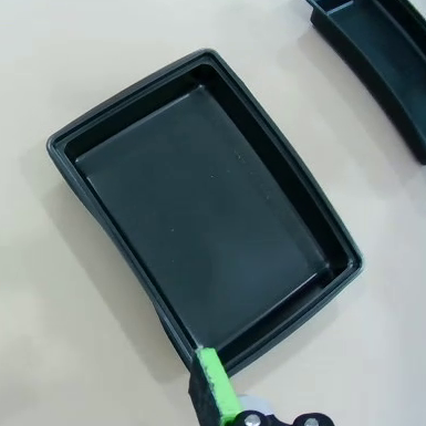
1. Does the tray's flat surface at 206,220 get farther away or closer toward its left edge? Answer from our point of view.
Closer
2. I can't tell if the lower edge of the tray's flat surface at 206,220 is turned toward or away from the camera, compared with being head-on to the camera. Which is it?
Toward the camera
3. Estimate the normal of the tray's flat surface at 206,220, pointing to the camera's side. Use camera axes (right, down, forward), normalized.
(0.22, -0.22, -0.95)
